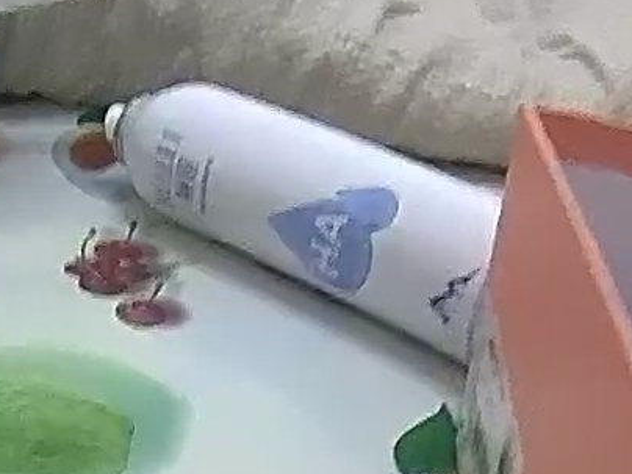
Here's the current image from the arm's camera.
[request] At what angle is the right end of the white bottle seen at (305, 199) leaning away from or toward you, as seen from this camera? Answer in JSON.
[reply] {"direction": "toward", "degrees": 34}
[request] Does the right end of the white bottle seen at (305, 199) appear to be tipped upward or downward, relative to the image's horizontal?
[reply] Down
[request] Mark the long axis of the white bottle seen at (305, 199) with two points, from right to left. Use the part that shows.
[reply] (495, 297) and (109, 112)
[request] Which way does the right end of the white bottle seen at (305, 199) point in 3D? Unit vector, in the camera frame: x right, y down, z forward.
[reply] [0.76, 0.38, -0.52]
